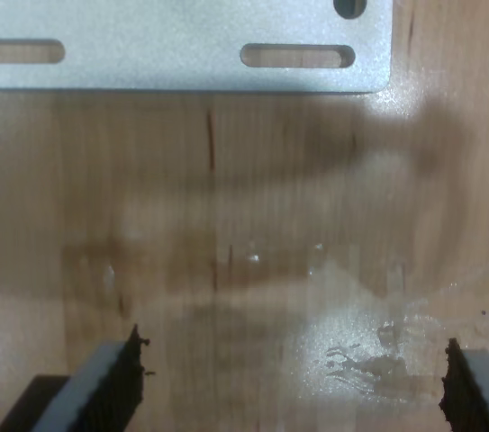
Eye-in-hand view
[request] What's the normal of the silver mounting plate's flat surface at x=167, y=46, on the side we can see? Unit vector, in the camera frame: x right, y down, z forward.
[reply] [0.04, 0.19, -0.98]
